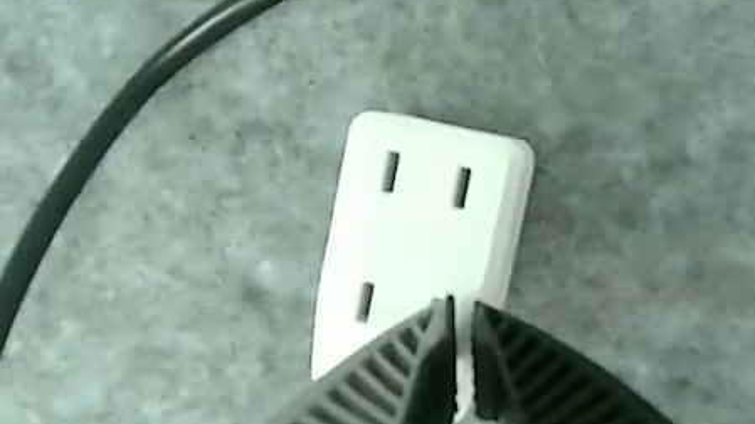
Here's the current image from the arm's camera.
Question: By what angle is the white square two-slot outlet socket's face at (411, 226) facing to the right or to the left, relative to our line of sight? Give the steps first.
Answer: Normal (right, down, forward): (-0.37, 0.04, -0.93)
Result: left by 19 deg

